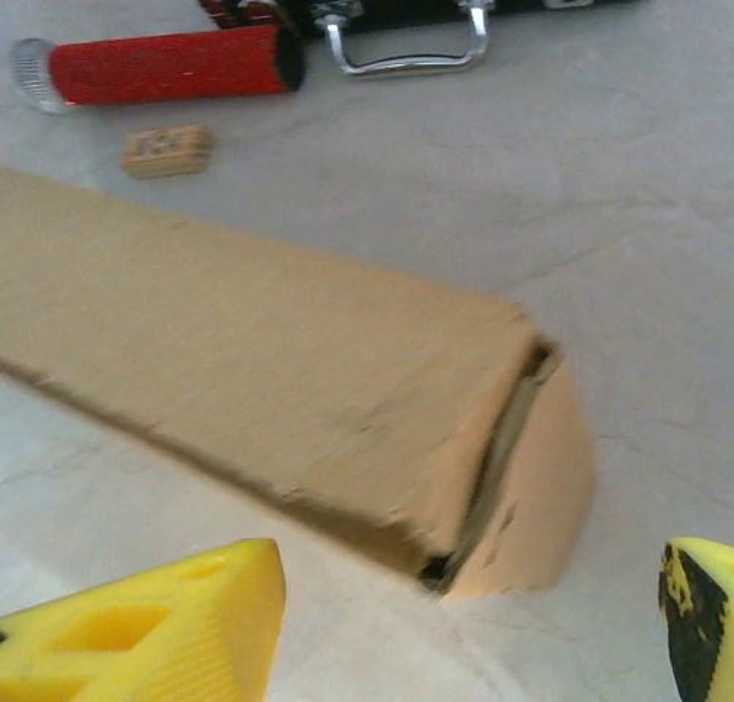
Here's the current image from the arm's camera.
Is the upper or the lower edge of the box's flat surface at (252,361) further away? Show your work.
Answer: Normal (right, down, forward): (-0.28, -0.60, -0.75)
Result: The upper edge.
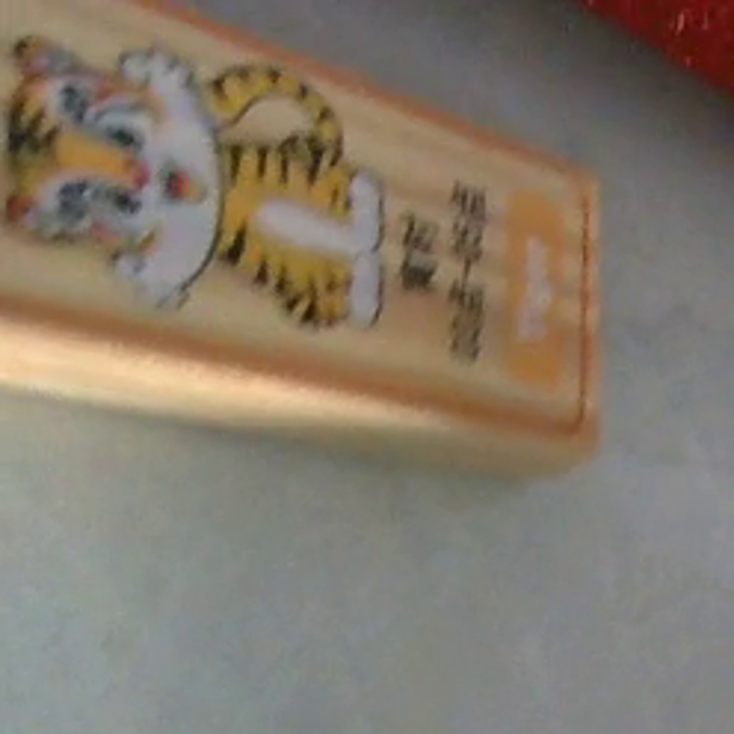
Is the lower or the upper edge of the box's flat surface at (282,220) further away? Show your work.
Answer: Normal (right, down, forward): (0.36, -0.26, -0.90)
Result: The upper edge.
